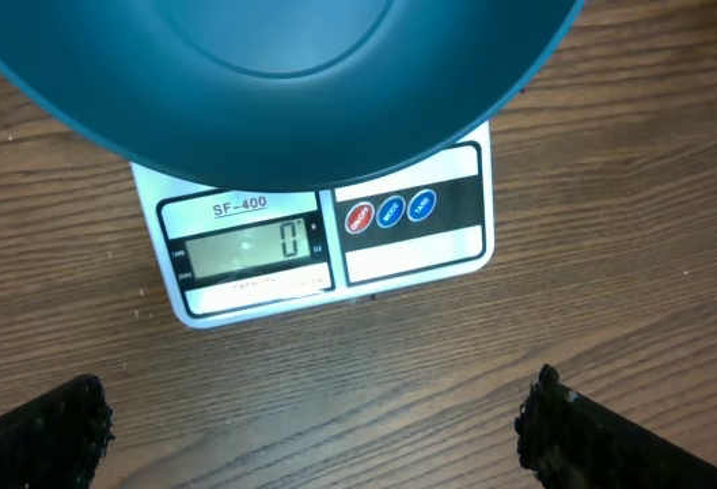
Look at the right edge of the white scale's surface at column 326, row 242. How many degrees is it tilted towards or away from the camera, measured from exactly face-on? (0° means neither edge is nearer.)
8° away
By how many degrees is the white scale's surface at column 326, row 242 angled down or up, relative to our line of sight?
17° down
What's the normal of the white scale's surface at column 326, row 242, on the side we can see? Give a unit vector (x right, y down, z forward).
(0.19, 0.29, -0.94)
